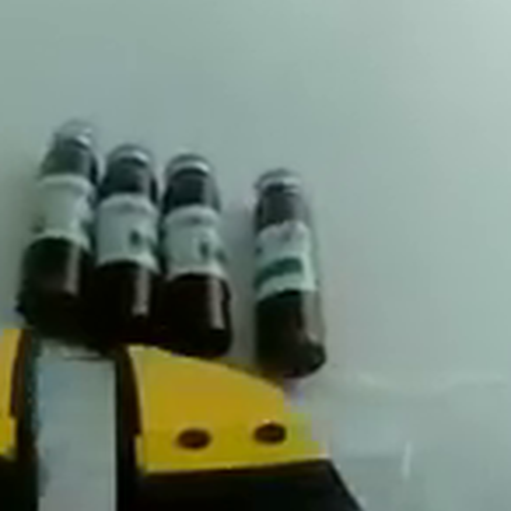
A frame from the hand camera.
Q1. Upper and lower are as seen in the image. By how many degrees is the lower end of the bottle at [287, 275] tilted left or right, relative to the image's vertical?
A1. 3° right

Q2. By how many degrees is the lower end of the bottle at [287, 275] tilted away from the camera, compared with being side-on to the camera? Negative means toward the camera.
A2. -39

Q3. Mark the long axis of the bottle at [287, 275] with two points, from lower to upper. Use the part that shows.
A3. [291, 379] and [280, 171]

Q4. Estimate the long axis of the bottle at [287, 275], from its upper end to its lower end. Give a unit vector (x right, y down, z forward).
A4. x=0.02, y=0.77, z=-0.64

